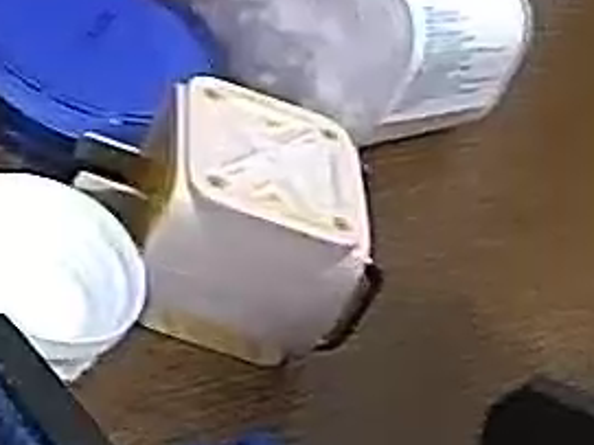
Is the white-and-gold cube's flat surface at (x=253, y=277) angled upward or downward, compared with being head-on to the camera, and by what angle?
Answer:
41 degrees downward.
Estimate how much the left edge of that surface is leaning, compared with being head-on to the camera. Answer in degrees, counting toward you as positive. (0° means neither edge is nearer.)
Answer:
4
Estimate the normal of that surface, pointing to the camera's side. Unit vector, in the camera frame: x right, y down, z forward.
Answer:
x=0.09, y=0.62, z=-0.78
